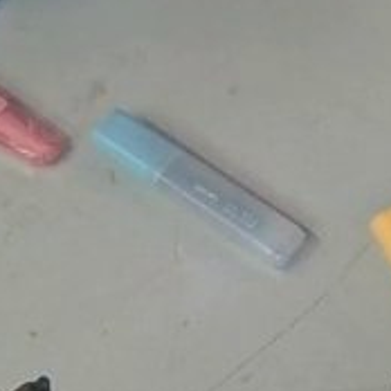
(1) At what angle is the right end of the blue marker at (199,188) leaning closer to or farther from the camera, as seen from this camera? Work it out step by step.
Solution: Ends: right (297,253); left (99,121)
Axis, left to right (right, down, forward): [0.78, 0.52, -0.33]
Result: 20° closer.
